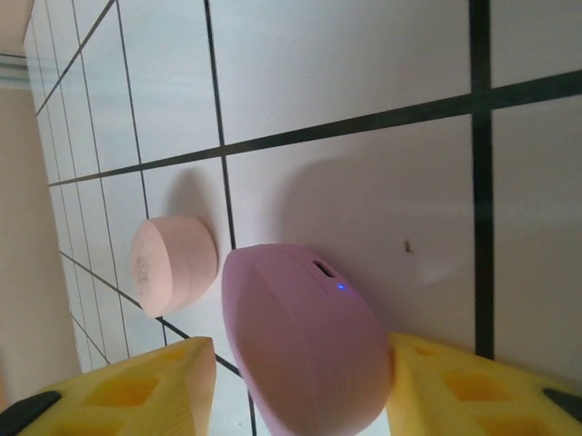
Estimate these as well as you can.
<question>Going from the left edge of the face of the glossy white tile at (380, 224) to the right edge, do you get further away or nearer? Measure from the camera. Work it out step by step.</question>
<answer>Normal (right, down, forward): x=-0.75, y=0.15, z=-0.64
Result: Nearer</answer>
